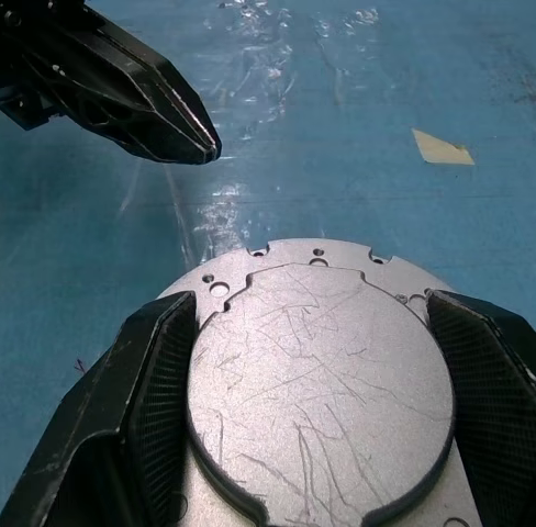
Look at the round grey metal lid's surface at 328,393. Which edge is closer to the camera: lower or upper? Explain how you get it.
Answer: Normal (right, down, forward): x=-0.02, y=-0.70, z=-0.72
Result: The lower edge.
